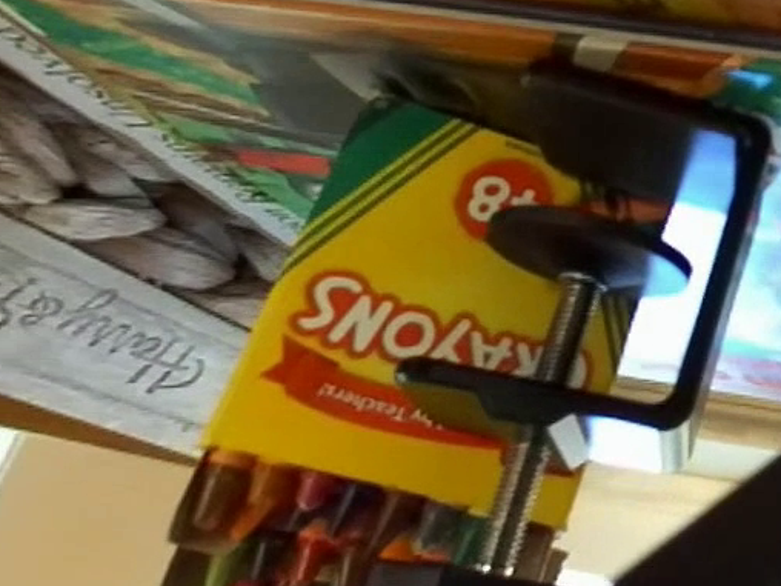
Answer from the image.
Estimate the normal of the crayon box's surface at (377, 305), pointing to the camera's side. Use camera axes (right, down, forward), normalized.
[-0.05, -0.26, -0.96]
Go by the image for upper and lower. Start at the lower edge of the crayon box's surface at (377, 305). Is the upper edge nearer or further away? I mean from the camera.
further away
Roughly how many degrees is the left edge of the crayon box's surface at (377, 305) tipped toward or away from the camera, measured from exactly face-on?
away from the camera by 3 deg
